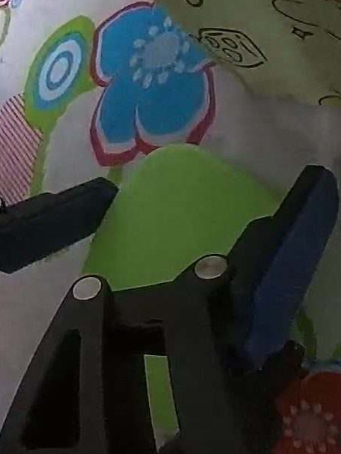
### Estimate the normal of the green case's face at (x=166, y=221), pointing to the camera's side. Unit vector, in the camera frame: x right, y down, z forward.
x=-0.56, y=-0.12, z=-0.82

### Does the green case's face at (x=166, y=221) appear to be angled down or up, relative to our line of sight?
Up

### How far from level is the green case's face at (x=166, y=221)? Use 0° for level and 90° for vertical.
3°

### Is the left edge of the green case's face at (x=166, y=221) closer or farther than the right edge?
Farther

